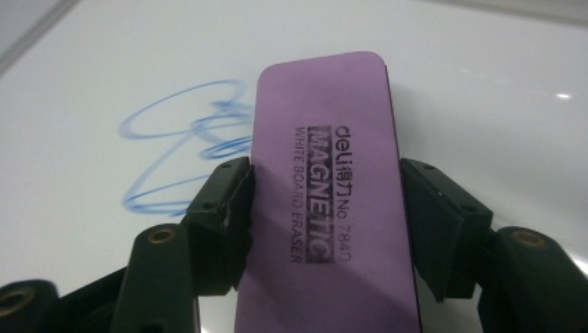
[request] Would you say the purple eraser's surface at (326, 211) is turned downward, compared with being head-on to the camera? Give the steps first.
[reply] Normal (right, down, forward): [-0.18, -0.35, -0.92]
Result: no
